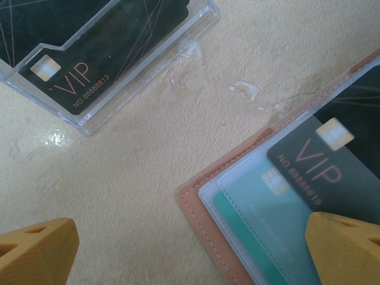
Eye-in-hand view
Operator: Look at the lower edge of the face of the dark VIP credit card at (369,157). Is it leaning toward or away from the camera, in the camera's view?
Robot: toward
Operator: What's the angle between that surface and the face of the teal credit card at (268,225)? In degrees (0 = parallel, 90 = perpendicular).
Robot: 8°
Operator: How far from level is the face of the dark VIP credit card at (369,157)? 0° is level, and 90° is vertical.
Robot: 7°
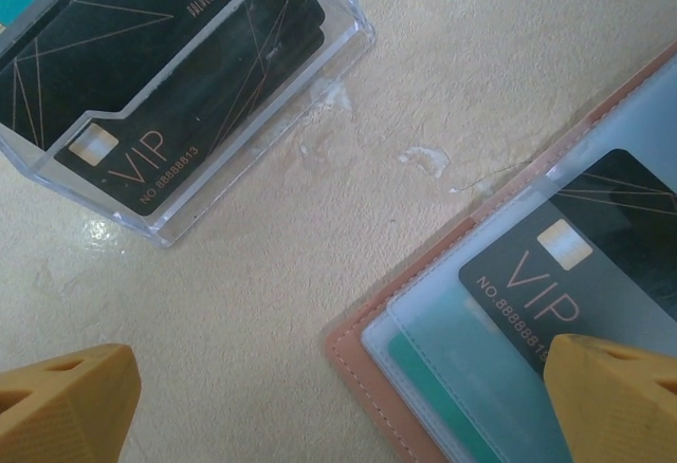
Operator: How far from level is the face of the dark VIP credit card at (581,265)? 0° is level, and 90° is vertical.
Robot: 4°
